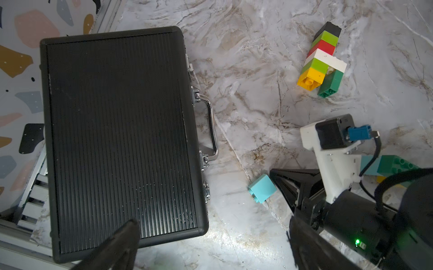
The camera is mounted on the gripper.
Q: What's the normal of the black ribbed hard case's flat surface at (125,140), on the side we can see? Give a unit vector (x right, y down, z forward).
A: (0.10, -0.14, -0.99)
